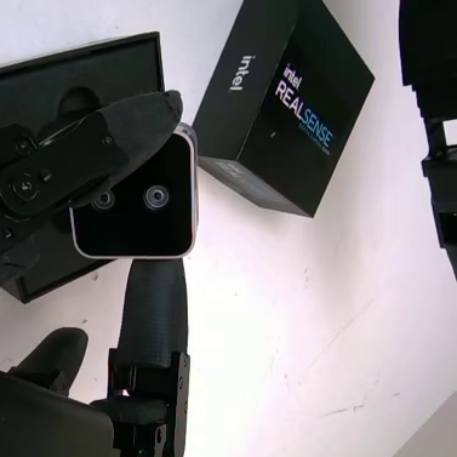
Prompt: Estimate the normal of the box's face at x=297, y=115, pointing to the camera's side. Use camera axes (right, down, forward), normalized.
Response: [0.75, 0.24, -0.62]

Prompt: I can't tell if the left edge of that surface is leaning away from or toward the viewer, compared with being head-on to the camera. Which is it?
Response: Toward.

